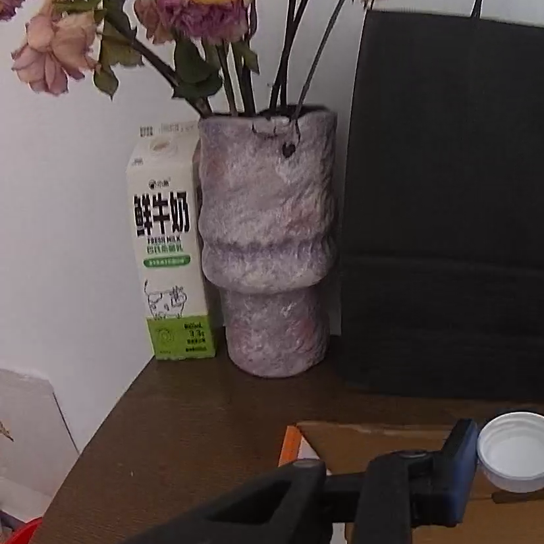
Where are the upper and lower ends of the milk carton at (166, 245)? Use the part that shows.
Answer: (157, 125) and (189, 362)
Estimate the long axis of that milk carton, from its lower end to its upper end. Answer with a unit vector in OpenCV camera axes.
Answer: [-0.11, -0.93, -0.34]
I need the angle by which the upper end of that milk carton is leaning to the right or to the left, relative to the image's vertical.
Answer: To the left by 8°.
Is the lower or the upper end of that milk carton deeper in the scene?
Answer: The lower end.
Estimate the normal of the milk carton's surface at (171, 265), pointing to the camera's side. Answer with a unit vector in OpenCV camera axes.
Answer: [-0.09, 0.36, -0.93]
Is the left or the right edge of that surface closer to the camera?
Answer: The right edge.
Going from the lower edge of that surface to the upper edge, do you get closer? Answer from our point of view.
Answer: Yes.
